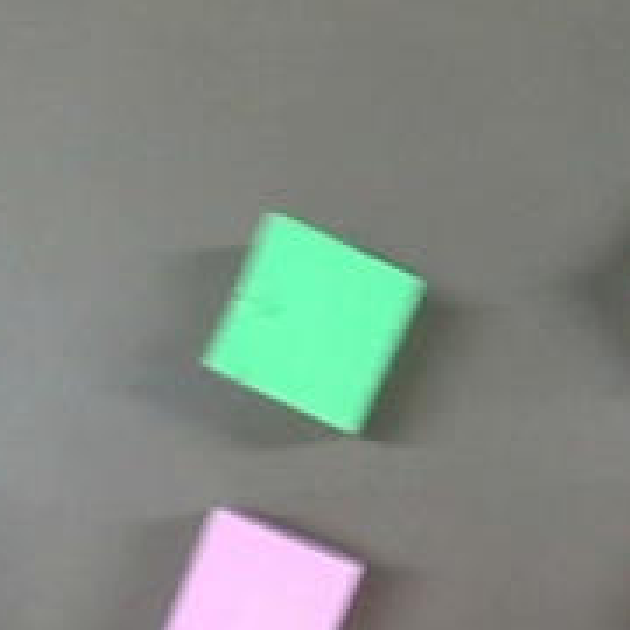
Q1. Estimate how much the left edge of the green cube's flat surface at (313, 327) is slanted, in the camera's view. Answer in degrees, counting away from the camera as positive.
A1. 1

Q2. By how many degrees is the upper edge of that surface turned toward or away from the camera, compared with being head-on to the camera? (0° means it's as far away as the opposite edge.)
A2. 7 degrees away

